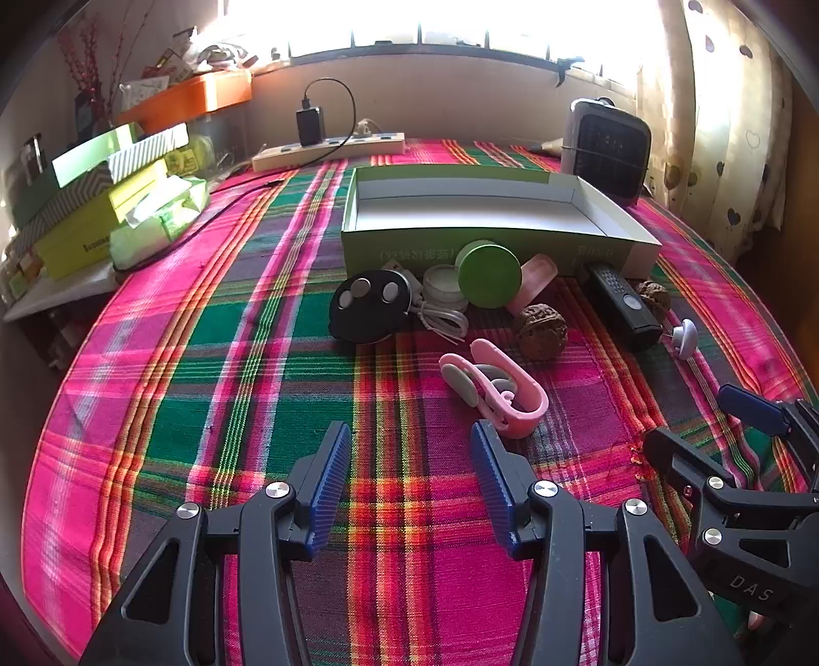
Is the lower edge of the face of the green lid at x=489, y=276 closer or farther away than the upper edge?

farther away

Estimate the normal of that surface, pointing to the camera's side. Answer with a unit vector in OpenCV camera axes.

x=-0.08, y=0.35, z=-0.94

